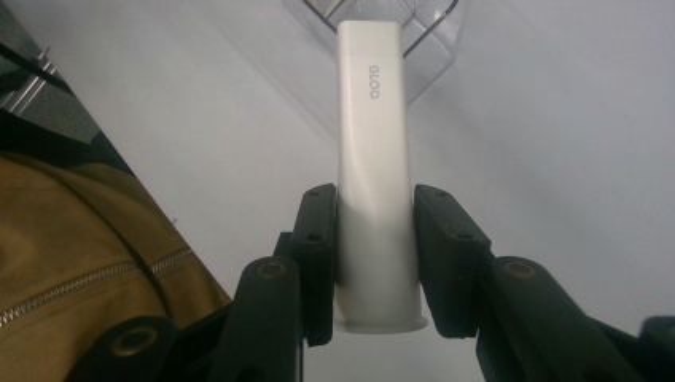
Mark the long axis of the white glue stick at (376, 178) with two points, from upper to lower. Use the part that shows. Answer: (371, 19) and (380, 333)
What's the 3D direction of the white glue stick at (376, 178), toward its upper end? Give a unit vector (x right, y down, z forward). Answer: [0.00, -0.98, 0.22]
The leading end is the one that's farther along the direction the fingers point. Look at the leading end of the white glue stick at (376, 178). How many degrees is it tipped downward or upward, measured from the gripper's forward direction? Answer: Up by 59 degrees.
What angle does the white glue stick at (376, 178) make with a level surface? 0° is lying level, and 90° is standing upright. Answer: 12 degrees.
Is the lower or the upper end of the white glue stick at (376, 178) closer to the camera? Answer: Lower.
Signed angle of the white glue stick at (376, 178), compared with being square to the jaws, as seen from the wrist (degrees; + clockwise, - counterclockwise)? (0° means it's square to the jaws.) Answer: -1
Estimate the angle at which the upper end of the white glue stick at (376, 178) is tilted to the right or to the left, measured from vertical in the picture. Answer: Left by 2 degrees.
